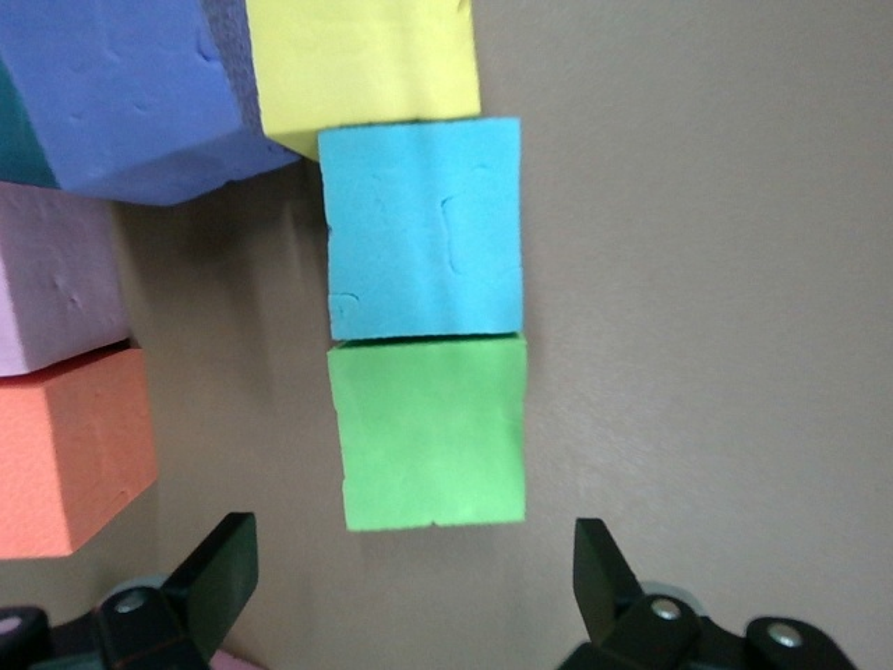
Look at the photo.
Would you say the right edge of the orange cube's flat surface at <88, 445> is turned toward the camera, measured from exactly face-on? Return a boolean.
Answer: false
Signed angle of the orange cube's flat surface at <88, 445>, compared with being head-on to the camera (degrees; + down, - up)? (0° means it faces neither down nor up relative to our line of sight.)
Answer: -2
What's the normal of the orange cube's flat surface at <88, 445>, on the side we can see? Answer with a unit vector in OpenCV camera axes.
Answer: (1.00, -0.06, 0.03)
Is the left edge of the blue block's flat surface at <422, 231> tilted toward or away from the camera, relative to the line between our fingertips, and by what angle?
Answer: 1° away
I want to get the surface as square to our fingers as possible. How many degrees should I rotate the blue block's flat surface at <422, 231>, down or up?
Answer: turn it 4° up
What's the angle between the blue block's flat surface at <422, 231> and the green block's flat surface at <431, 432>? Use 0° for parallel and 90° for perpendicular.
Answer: 1°
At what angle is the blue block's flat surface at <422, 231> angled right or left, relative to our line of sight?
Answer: 4° left
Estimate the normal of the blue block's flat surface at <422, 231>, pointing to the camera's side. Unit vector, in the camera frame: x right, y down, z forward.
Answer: (-0.03, 0.15, -0.99)
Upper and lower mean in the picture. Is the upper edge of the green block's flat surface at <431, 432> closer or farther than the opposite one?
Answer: closer
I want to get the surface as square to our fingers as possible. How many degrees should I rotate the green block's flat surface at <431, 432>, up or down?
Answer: turn it 5° up
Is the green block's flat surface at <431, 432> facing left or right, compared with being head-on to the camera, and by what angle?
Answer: 4° left
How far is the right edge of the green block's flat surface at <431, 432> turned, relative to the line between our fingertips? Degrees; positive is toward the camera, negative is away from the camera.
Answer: 2
